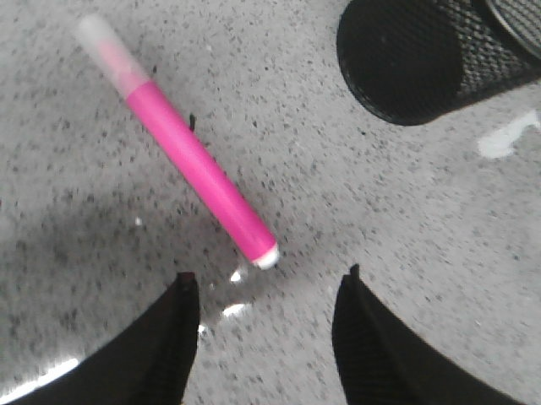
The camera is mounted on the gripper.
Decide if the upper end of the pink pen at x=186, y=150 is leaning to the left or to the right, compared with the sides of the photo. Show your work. Ends: upper x=82, y=19; lower x=274, y=264
Result: To the left
